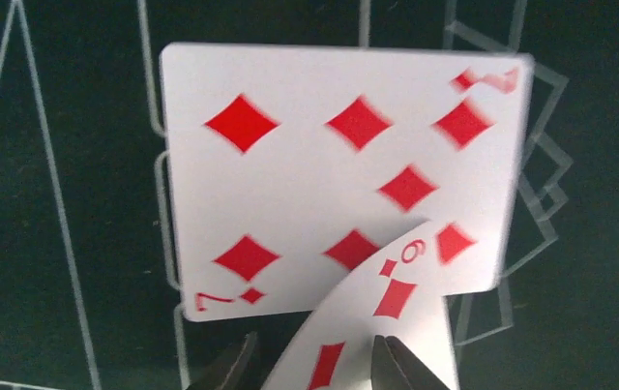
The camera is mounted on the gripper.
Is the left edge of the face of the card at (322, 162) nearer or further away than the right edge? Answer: nearer
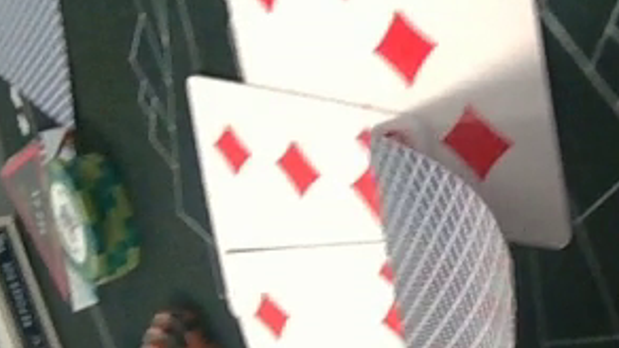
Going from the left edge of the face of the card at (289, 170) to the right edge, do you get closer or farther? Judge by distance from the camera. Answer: closer
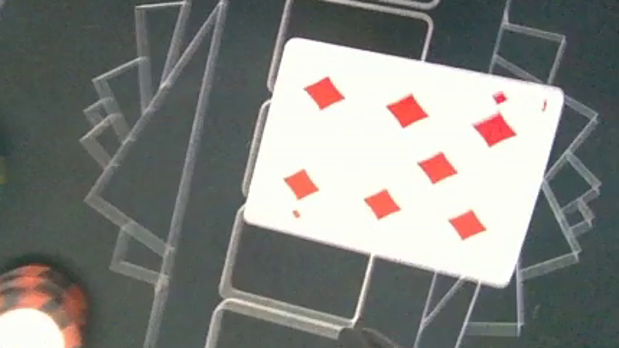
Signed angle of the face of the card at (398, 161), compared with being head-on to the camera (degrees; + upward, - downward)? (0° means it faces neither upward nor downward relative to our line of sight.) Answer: -4
